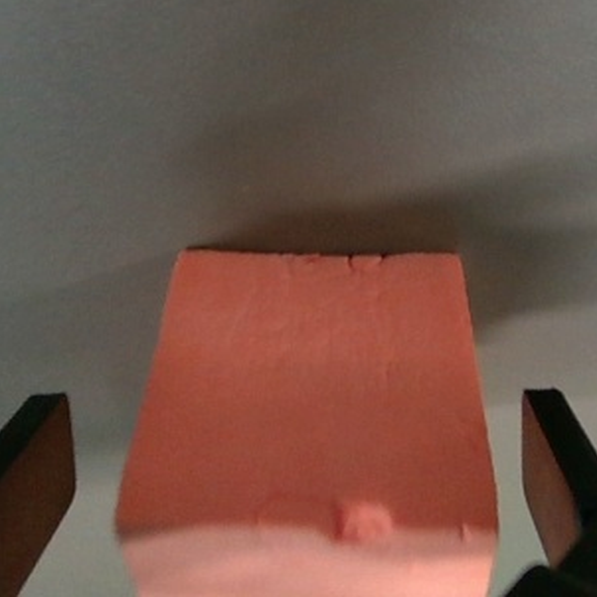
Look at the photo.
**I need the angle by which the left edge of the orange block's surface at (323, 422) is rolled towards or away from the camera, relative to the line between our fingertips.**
1 degree towards

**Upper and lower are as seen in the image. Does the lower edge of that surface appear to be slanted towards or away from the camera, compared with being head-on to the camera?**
towards

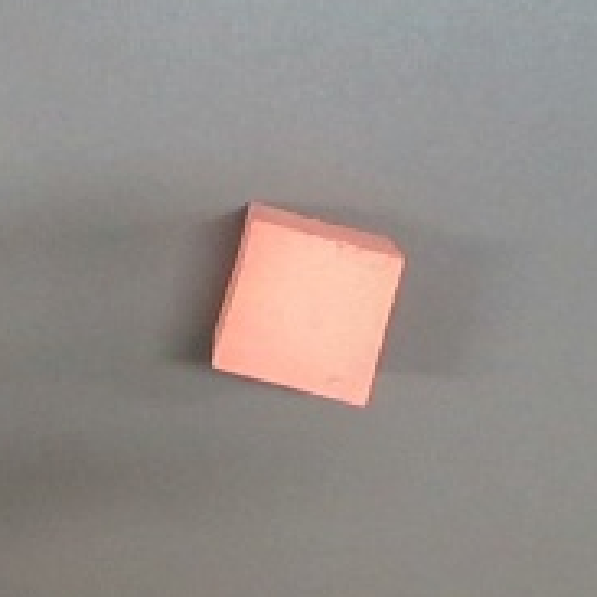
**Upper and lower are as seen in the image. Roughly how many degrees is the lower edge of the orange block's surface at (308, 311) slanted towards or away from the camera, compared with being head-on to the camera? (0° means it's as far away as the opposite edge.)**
11 degrees away

